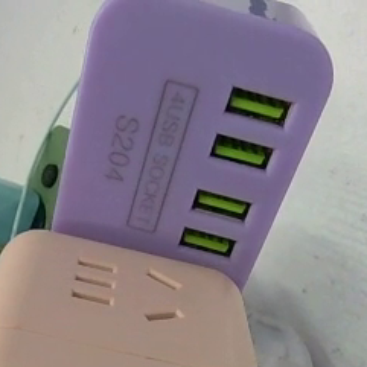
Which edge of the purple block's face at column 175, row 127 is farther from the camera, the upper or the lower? lower
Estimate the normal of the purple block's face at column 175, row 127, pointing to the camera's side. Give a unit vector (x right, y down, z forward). x=0.04, y=0.32, z=-0.95
